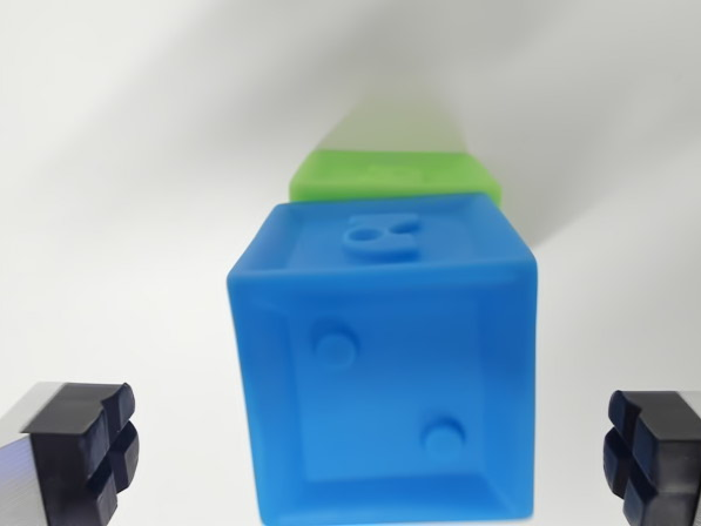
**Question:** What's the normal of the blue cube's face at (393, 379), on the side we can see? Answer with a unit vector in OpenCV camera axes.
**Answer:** [-0.05, 0.34, -0.94]

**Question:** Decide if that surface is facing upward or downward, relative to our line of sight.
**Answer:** Down.

